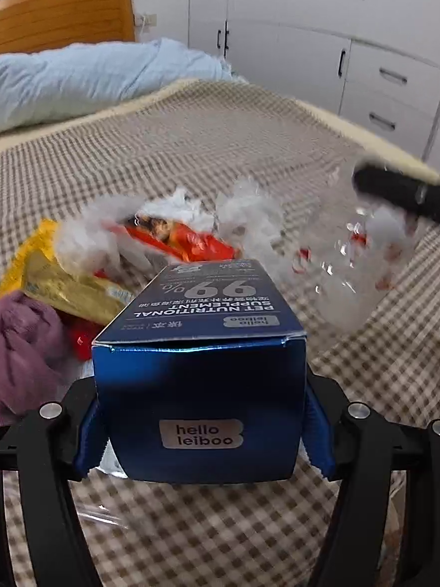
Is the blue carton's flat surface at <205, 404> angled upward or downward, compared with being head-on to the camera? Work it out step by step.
Normal (right, down, forward): [0.01, 0.26, -0.97]
Result: down
